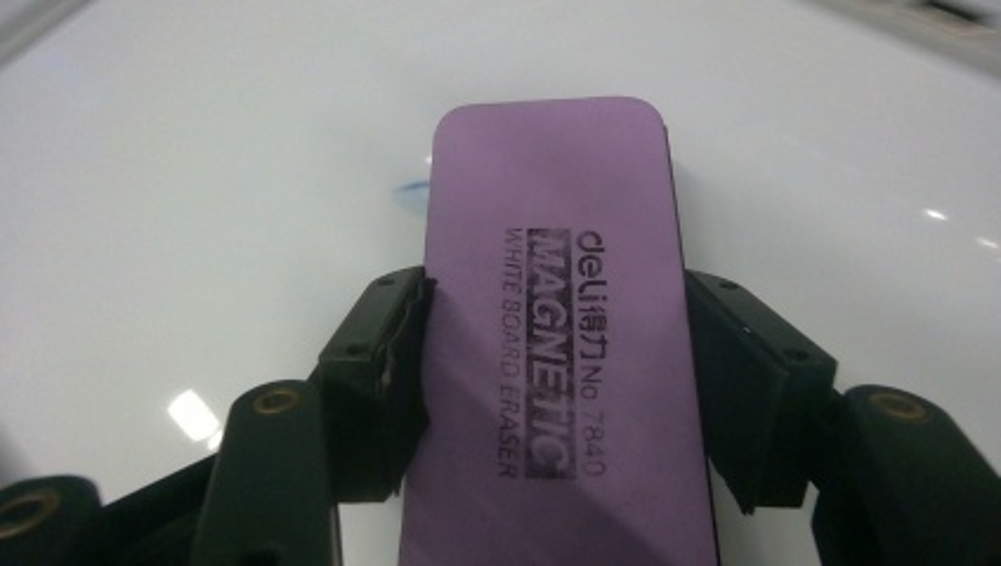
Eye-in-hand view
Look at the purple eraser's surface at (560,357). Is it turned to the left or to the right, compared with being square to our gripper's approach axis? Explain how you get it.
Normal (right, down, forward): (-0.12, -0.31, -0.94)
Fingers: (-0.01, -0.31, 0.95)
Result: Left

